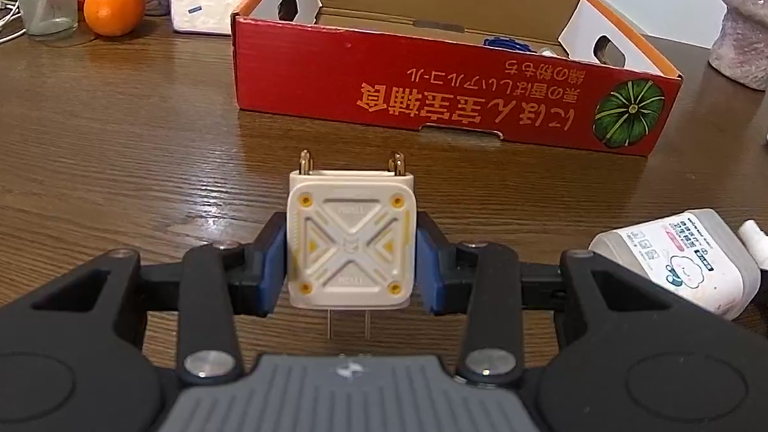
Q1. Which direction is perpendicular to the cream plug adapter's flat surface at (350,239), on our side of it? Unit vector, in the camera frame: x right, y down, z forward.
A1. (0.11, 0.19, -0.97)

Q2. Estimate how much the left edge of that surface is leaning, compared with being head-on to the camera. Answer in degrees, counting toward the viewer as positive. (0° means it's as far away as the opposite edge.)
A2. 3

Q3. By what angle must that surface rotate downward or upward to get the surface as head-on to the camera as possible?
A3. Turn it 14° up.

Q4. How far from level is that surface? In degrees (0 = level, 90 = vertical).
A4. 58°.

